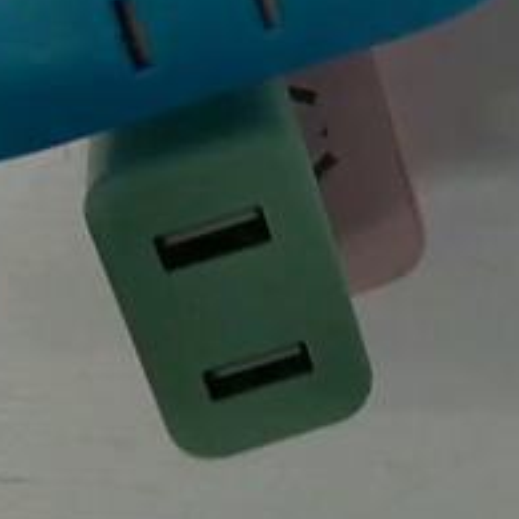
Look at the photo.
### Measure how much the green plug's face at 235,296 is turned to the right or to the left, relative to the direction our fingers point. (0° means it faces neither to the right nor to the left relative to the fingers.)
right by 3°

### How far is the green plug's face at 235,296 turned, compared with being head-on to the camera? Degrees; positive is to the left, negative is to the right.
0

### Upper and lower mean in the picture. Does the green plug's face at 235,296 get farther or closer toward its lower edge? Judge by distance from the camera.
farther

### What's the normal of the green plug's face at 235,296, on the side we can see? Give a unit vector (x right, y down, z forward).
[0.02, 0.47, -0.88]

